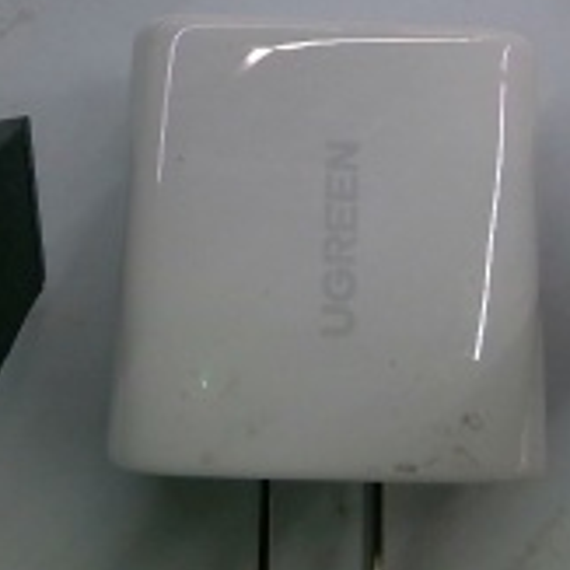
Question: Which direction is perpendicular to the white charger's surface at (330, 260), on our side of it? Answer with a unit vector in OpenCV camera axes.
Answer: (0.06, -0.01, -1.00)

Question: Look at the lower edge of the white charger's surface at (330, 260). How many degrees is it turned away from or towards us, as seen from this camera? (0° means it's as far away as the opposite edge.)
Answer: 2 degrees towards us

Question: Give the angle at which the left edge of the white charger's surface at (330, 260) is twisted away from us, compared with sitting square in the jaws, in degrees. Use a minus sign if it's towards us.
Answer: -1

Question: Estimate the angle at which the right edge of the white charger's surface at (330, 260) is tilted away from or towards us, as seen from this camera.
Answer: 7 degrees away from us

